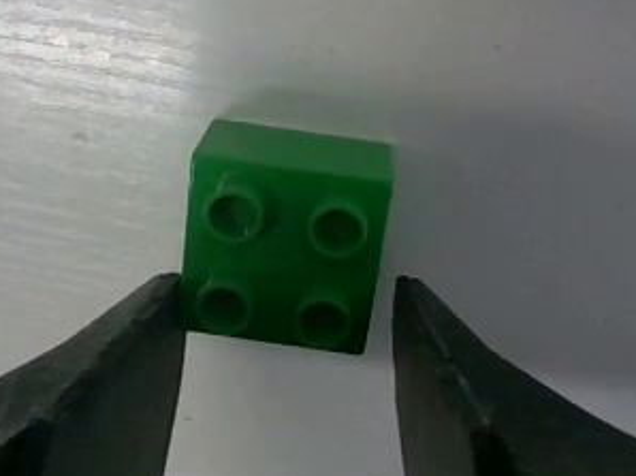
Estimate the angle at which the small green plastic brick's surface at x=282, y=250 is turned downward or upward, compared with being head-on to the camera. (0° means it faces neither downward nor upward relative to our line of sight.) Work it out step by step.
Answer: Normal (right, down, forward): [-0.07, 0.39, -0.92]
Result: 24 deg down
